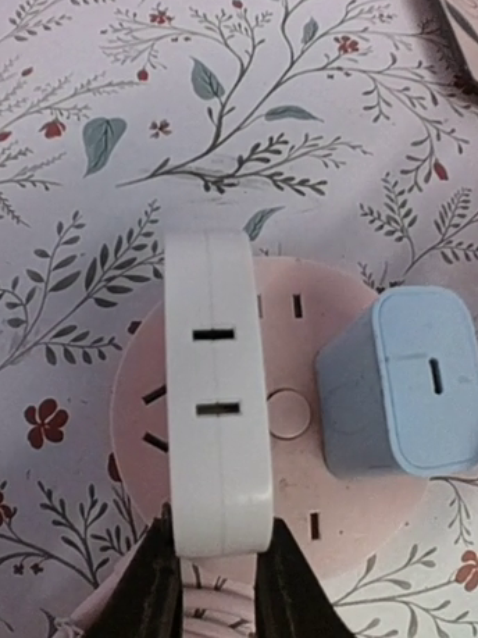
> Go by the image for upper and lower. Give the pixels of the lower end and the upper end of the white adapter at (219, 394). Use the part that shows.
(225, 556) and (213, 232)
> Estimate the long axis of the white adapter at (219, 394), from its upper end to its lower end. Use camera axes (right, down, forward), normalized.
(0.05, 0.94, -0.33)
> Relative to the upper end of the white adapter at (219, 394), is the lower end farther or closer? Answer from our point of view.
Closer
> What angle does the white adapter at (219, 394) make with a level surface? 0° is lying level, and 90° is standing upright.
1°
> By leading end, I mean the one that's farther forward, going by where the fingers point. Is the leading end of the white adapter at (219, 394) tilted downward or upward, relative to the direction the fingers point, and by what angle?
Up by 43°
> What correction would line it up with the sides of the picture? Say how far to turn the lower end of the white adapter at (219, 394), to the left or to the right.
Turn it left by 2°
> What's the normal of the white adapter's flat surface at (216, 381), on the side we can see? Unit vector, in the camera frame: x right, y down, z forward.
(0.08, -0.34, -0.94)
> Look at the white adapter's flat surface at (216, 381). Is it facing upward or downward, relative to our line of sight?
Up
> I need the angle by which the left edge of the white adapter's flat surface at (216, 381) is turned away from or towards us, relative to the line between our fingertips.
Towards by 3°
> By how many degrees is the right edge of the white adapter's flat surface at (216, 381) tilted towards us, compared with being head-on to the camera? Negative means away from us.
-2
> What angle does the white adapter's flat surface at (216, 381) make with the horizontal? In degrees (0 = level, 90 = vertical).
2°
